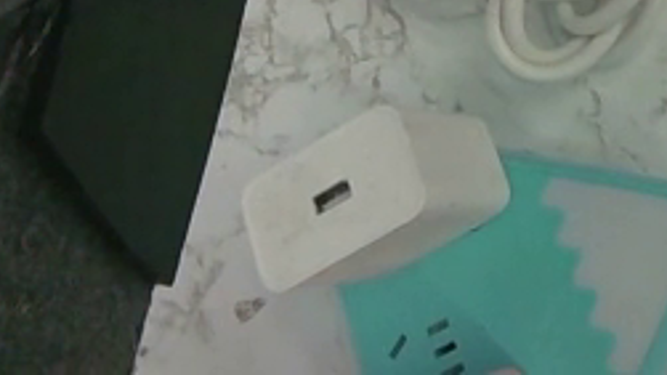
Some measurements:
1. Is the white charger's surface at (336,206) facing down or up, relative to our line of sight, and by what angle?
0°
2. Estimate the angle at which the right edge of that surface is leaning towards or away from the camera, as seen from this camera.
32° towards the camera
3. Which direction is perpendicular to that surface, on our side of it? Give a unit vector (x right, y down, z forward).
x=-0.53, y=-0.02, z=-0.85
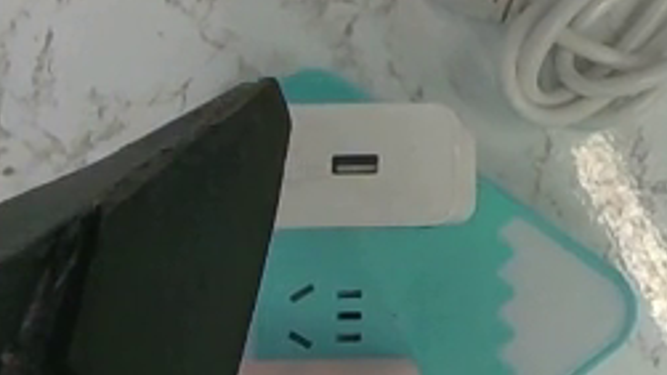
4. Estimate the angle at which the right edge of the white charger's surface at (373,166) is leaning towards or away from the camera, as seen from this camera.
9° towards the camera
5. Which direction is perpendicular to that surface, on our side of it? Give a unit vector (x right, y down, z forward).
x=-0.19, y=-0.03, z=-0.98
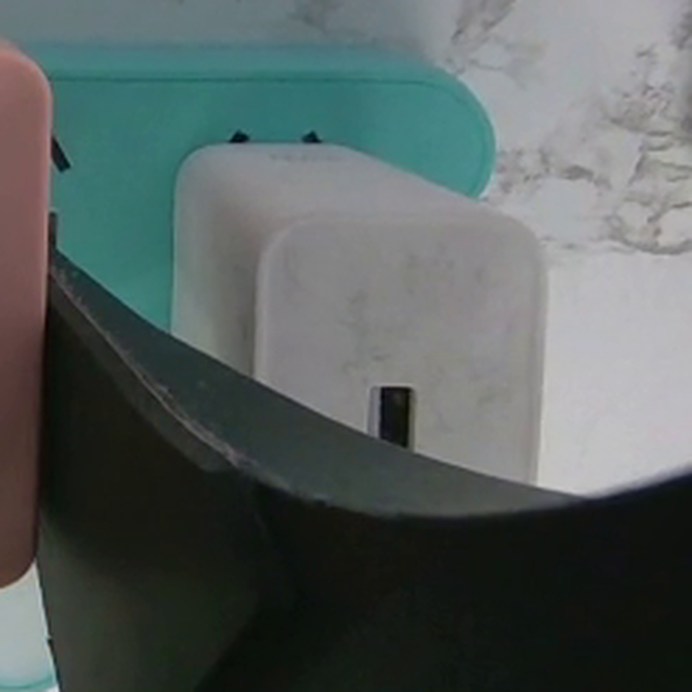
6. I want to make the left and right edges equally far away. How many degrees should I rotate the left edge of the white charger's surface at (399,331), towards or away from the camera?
Turn it 15° away from the camera
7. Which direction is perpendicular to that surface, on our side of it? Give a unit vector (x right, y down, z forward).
x=0.20, y=0.40, z=-0.89
